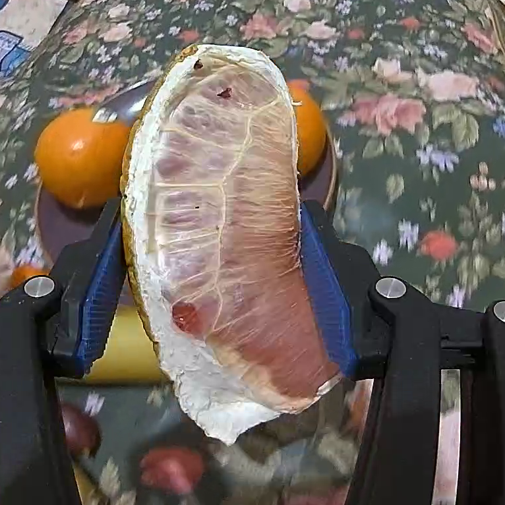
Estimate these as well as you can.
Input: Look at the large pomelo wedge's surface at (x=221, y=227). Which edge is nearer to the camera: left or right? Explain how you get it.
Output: Normal (right, down, forward): [0.39, 0.00, -0.92]
Result: The left edge
